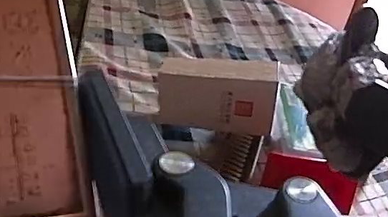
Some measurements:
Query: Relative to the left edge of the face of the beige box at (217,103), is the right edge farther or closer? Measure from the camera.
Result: Closer
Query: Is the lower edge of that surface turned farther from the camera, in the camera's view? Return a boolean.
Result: True
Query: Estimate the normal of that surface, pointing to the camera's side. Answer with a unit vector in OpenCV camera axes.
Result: (-0.20, 0.53, -0.83)
